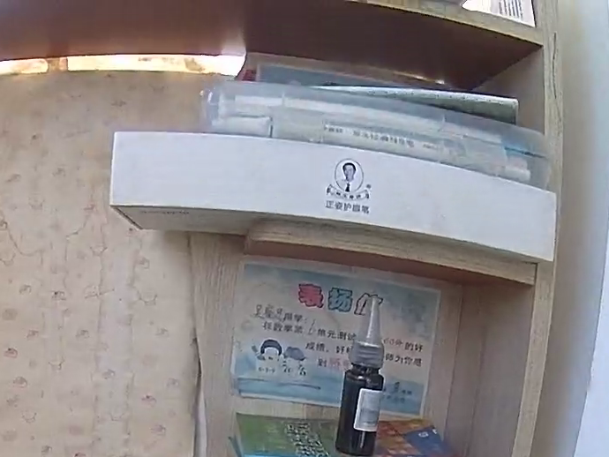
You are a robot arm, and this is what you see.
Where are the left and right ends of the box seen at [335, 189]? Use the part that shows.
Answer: [109, 182] and [556, 227]
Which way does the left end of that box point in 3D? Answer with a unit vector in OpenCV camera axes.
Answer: [-1.00, -0.06, -0.08]
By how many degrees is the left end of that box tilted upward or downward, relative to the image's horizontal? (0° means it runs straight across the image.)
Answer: 6 deg up.
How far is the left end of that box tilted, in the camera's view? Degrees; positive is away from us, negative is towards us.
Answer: -7
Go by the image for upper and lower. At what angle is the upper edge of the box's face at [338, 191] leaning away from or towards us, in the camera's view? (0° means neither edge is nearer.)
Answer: 8 deg away.
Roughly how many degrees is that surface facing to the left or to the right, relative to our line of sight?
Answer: 11 deg right.
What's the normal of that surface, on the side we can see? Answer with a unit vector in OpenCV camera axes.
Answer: [0.14, -0.09, -0.99]
